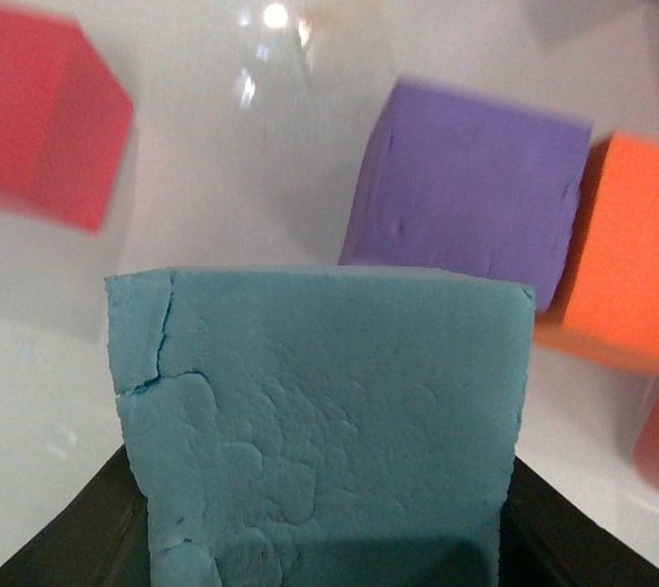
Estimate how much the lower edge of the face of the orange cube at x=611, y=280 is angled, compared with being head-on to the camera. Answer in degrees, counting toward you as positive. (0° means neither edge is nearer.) 6
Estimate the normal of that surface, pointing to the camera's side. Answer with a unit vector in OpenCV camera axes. x=0.05, y=-0.06, z=-1.00
